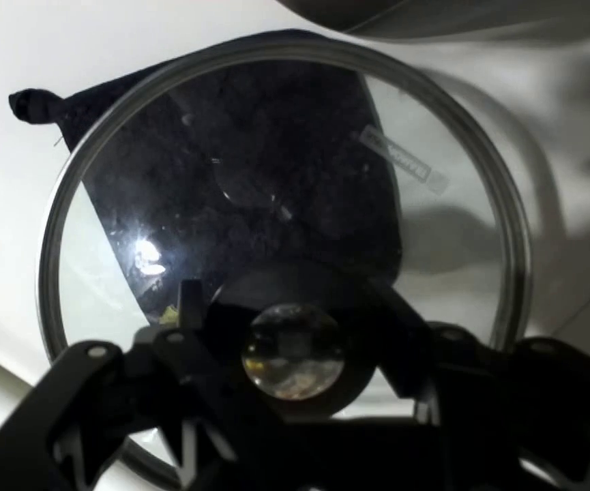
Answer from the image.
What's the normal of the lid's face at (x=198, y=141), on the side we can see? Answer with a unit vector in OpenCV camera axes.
[0.14, 0.18, -0.97]
